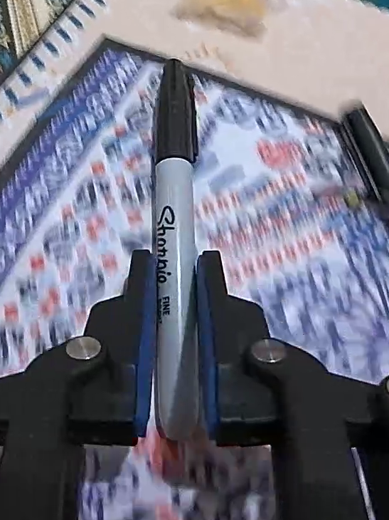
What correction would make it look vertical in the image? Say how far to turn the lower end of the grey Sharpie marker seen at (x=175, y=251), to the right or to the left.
0°.
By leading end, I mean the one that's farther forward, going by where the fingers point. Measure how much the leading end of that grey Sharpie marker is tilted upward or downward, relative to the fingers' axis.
40° up.
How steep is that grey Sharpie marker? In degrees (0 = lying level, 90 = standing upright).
1°.
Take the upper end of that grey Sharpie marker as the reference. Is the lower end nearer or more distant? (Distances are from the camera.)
Nearer.
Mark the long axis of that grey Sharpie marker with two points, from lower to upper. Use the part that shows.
(x=175, y=440) and (x=175, y=60)
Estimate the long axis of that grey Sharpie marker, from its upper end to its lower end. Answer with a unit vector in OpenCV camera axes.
[0.02, 0.93, -0.36]
